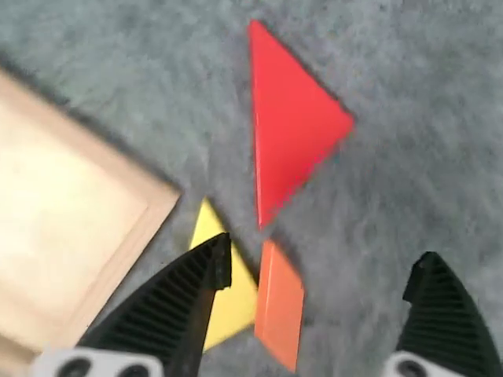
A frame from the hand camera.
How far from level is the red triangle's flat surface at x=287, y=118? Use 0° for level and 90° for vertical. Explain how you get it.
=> Normal (right, down, forward): x=0.09, y=0.11, z=-0.99
Up: x=0.10, y=0.16, z=-0.98
Result: 3 degrees
